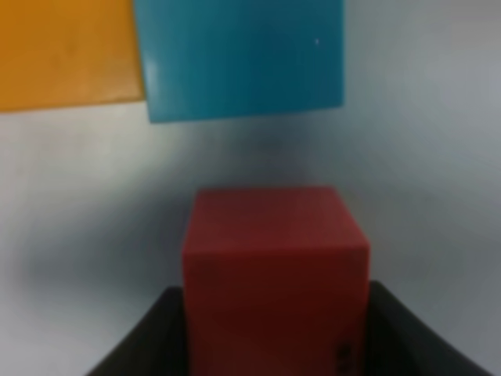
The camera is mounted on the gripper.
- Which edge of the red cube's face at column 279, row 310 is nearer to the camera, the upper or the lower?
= Upper
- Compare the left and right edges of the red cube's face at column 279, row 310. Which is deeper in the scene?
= Right
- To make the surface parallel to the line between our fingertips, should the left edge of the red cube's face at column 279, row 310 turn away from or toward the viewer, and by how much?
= Turn it away from the viewer by 2°
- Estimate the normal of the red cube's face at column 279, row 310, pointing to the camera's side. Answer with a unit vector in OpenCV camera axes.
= x=0.07, y=0.26, z=-0.96
